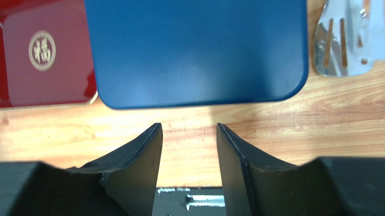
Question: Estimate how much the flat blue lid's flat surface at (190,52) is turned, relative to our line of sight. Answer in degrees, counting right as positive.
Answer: -16

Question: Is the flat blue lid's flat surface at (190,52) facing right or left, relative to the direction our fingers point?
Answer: Left.

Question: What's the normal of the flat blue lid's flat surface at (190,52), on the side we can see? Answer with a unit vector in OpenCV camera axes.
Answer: (-0.27, 0.13, -0.95)

